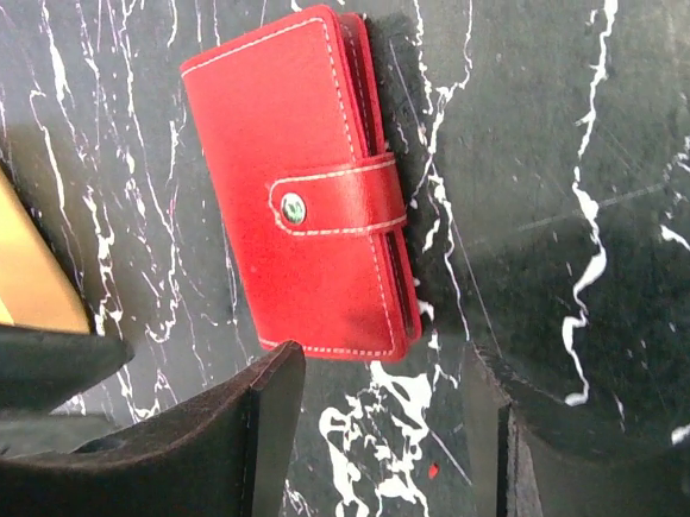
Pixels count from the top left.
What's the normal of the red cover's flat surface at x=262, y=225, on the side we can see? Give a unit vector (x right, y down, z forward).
(-0.61, 0.29, -0.74)
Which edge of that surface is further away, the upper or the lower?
The lower edge
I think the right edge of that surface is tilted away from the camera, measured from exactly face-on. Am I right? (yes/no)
No
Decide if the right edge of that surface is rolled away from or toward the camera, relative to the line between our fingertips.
Toward the camera
